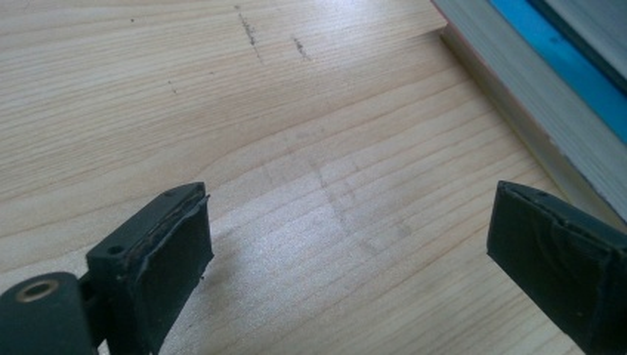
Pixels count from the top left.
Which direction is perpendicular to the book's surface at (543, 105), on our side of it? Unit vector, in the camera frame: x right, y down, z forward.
[-0.87, 0.34, -0.34]
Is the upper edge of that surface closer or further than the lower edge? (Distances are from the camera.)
closer
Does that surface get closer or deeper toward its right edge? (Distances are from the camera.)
closer
